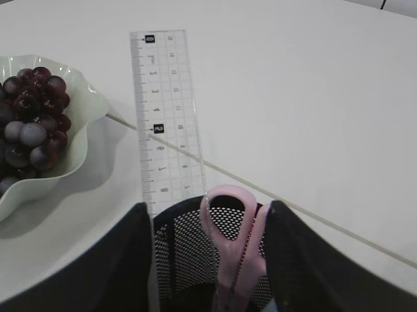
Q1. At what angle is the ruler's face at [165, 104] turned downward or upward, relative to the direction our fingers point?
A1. 40° upward

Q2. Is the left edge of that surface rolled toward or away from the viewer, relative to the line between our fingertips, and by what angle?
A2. 5° toward the viewer

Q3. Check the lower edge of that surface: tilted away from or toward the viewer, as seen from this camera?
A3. Toward the viewer

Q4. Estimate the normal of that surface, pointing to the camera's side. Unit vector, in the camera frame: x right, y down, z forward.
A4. [0.11, -0.23, -0.97]

